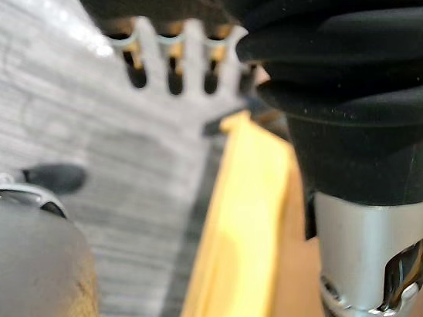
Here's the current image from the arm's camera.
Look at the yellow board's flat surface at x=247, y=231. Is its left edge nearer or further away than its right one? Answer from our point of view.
Nearer.
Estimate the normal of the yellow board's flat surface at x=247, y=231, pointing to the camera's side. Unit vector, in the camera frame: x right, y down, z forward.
x=0.50, y=-0.07, z=-0.86
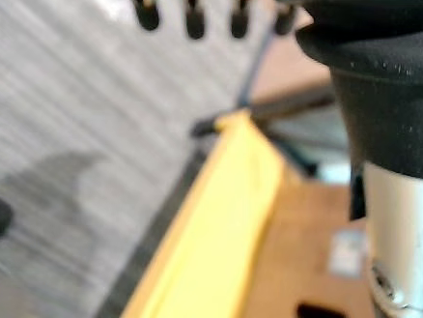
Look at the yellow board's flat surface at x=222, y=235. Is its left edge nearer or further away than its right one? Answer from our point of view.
Nearer.
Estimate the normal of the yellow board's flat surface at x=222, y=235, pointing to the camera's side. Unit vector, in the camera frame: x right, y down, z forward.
x=0.59, y=-0.10, z=-0.80
